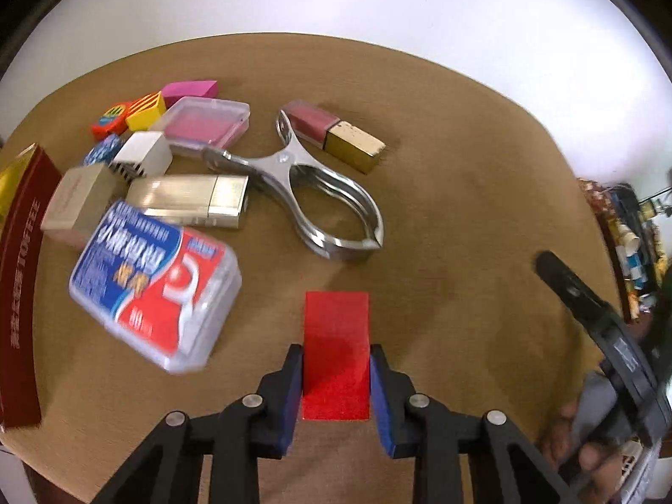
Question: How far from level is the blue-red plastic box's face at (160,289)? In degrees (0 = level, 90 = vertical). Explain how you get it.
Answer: Normal (right, down, forward): (0.23, -0.43, -0.87)
Up: (0.17, -0.41, -0.90)
Result: 4°.

